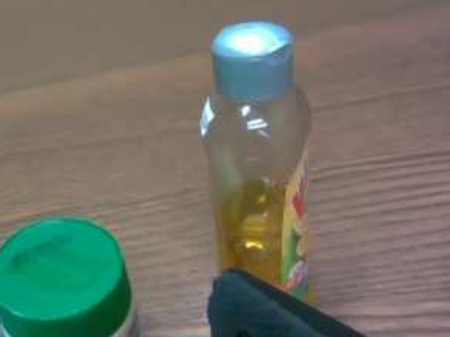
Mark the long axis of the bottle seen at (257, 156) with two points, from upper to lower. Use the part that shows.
(252, 22) and (262, 295)
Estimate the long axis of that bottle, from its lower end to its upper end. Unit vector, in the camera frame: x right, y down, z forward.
x=-0.03, y=-0.89, z=-0.46
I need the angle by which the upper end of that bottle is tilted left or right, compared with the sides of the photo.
2° left
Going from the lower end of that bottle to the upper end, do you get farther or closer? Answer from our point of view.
Closer
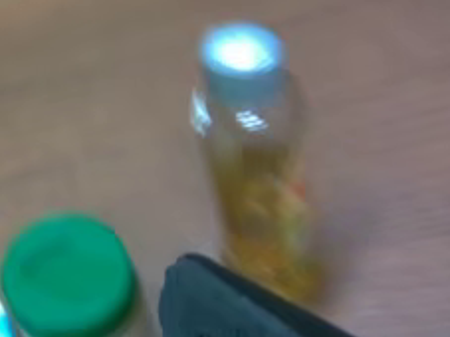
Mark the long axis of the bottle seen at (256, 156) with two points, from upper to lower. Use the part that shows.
(238, 22) and (275, 301)
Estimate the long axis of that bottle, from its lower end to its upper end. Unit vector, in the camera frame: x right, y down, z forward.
x=-0.08, y=-0.73, z=-0.68
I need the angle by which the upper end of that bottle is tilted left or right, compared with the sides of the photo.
8° left
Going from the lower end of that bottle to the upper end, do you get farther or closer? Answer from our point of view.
Closer
